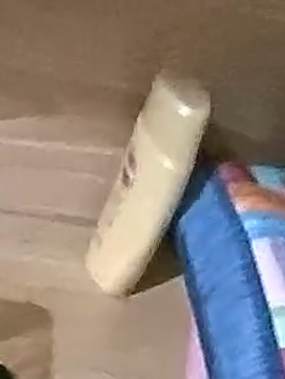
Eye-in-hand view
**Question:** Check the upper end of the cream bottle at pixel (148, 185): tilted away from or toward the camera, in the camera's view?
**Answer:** toward

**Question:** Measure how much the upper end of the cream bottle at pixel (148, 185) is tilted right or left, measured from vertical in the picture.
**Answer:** right by 22°

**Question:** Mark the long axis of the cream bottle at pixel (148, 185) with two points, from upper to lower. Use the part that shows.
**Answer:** (188, 77) and (102, 290)

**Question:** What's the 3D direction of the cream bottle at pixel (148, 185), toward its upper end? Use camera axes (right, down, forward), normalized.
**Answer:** (0.33, -0.78, -0.53)

